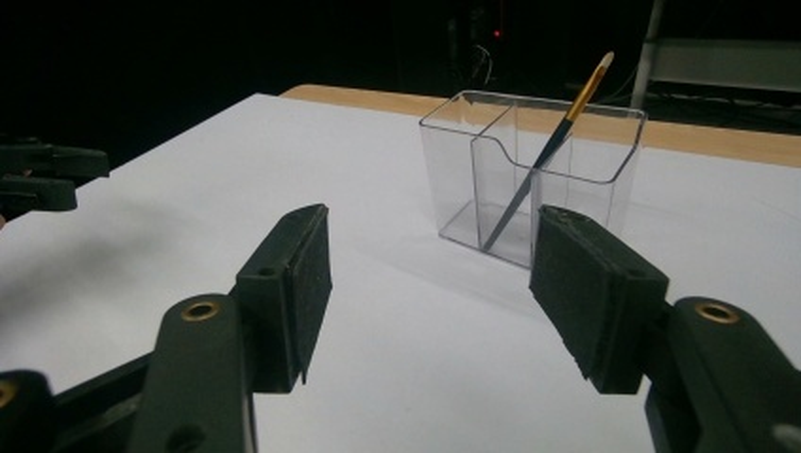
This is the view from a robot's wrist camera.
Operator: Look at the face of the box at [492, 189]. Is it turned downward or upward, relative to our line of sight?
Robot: down
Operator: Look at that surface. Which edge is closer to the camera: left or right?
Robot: right
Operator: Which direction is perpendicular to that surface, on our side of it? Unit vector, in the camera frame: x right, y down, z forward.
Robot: (-0.64, 0.58, -0.51)
